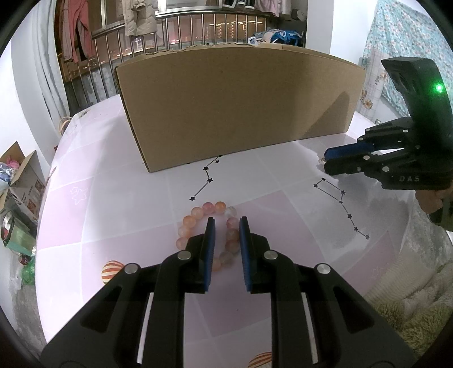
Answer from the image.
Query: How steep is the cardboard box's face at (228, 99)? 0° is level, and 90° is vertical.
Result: 88 degrees.
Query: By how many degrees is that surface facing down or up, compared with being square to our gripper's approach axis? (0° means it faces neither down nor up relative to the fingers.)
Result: 34 degrees down.
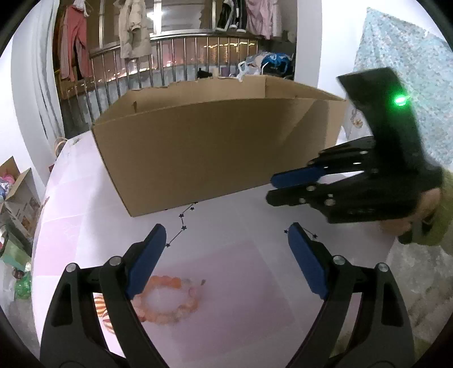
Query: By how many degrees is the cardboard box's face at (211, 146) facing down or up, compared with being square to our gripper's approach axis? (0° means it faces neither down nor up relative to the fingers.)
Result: 27 degrees down.
